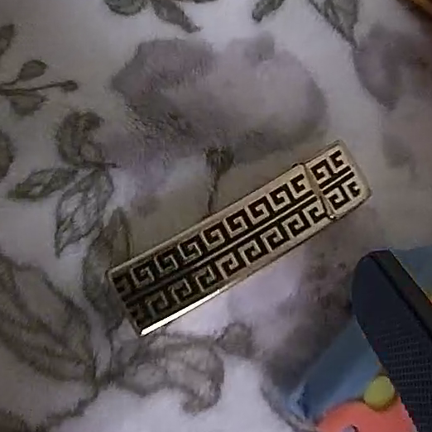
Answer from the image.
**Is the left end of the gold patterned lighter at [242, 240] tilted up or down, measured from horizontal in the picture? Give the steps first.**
Ends: left [121, 307]; right [358, 167]
Result: down

